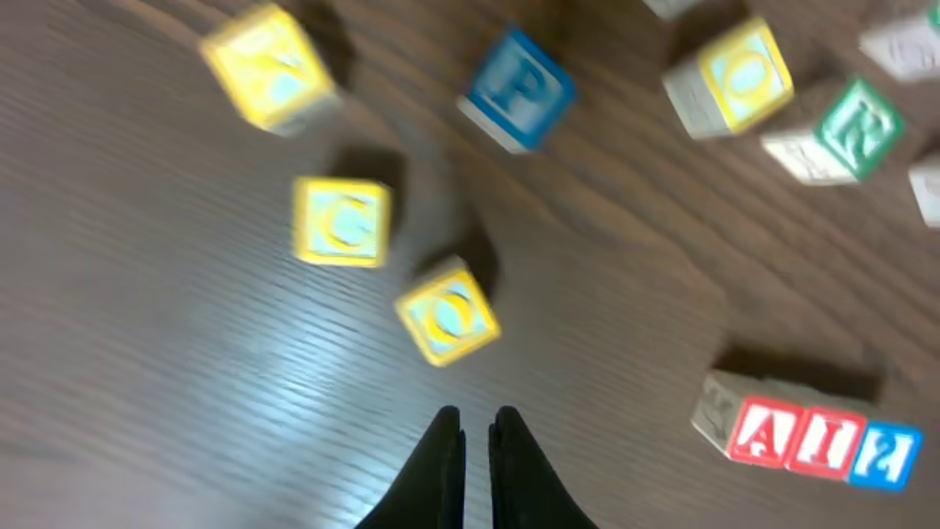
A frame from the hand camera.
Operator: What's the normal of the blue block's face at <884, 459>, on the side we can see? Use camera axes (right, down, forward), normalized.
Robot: [0.07, 0.20, -0.98]
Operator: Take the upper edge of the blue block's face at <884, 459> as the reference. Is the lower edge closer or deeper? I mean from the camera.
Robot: Deeper.
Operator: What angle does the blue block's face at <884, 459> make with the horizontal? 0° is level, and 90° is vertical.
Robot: 2 degrees.
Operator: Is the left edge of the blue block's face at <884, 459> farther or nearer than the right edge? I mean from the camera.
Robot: Nearer.
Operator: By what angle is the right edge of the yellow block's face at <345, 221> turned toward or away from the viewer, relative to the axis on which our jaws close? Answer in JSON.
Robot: {"direction": "away", "degrees": 5}
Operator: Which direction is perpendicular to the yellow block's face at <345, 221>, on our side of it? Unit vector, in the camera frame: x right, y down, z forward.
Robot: [0.08, 0.20, -0.98]
